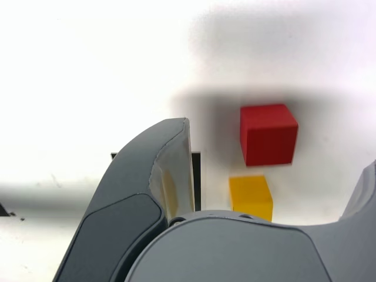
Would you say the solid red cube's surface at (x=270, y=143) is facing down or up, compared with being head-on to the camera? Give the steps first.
Normal (right, down, forward): (-0.04, 0.54, -0.84)
Result: down
